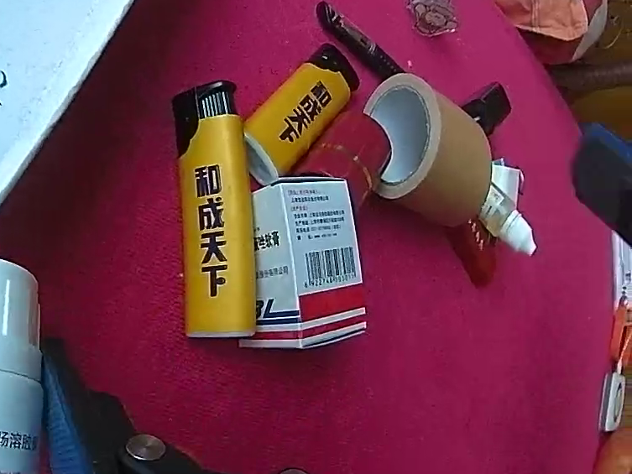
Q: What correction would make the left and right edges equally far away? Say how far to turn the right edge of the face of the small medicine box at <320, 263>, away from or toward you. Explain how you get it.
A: Normal (right, down, forward): x=0.69, y=-0.17, z=-0.71
Result: turn it 44 degrees toward me
